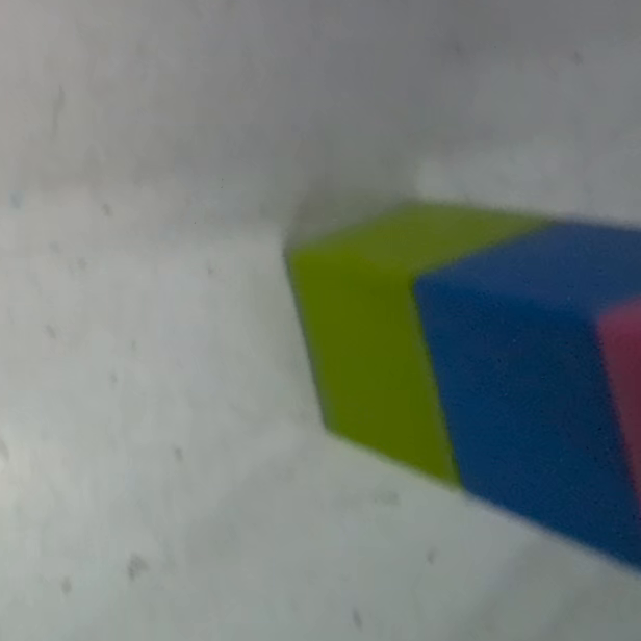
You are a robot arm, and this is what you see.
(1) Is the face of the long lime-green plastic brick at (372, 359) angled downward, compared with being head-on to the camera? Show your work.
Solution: Normal (right, down, forward): (-0.59, 0.36, -0.73)
Result: yes
